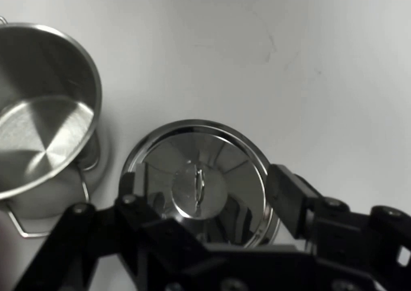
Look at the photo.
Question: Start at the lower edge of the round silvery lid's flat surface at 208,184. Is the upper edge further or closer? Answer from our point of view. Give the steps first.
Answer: Normal (right, down, forward): (0.15, -0.36, -0.92)
Result: Further

